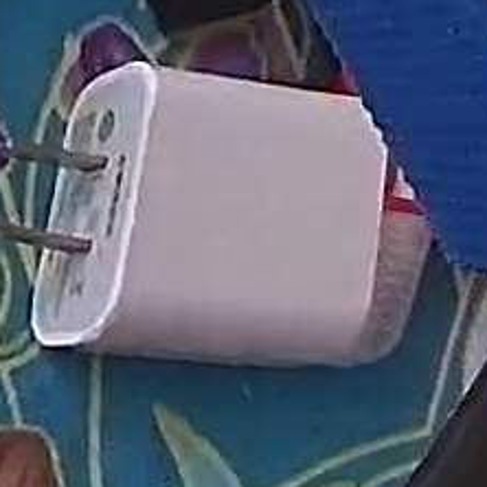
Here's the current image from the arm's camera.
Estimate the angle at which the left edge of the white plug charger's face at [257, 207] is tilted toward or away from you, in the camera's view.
32° toward me.
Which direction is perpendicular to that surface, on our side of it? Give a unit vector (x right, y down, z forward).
x=0.53, y=-0.08, z=-0.85
